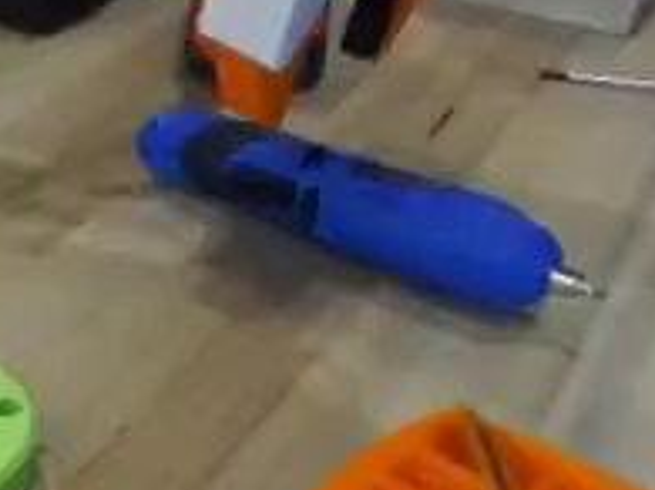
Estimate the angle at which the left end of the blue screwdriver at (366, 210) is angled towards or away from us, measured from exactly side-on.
away from us by 24°
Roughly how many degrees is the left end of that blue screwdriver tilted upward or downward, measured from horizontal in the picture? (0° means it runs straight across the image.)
upward by 20°
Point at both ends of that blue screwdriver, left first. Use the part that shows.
(141, 128) and (598, 295)
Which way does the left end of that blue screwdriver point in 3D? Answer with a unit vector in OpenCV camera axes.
[-0.85, -0.33, 0.41]
